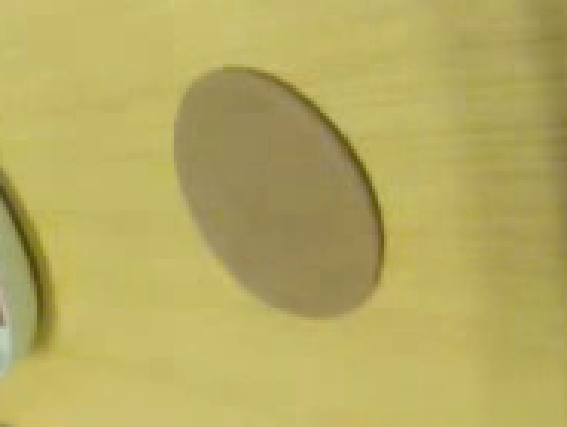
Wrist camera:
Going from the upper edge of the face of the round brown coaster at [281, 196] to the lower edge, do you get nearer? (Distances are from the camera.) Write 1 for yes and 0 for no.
0
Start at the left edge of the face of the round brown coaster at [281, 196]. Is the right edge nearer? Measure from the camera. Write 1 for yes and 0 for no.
1
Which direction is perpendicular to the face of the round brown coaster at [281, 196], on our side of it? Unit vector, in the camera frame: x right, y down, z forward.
x=-0.70, y=0.41, z=-0.58
